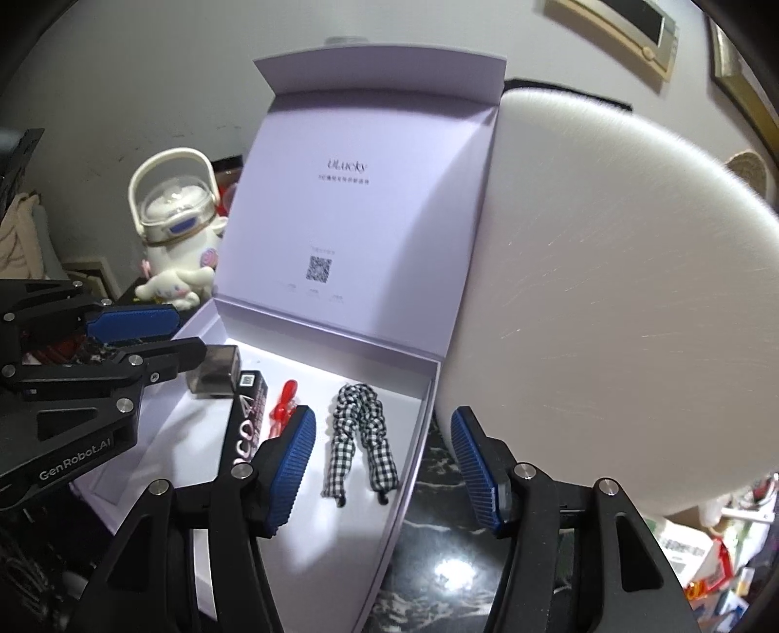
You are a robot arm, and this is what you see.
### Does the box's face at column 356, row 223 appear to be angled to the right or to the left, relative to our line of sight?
Left

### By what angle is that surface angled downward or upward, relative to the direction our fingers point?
Up by 10 degrees

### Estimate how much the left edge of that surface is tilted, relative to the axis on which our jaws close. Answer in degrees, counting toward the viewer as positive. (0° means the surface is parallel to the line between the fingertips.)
-12

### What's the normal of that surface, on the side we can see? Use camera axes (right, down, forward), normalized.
[-0.18, 0.04, -0.98]

